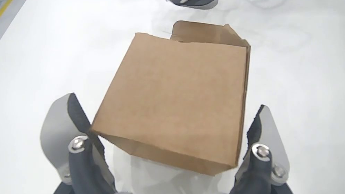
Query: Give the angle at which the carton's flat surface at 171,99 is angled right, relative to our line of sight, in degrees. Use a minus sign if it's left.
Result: -5
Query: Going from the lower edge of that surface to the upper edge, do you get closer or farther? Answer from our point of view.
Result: farther
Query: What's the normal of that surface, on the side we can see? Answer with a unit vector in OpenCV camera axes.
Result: x=-0.06, y=-0.48, z=-0.88
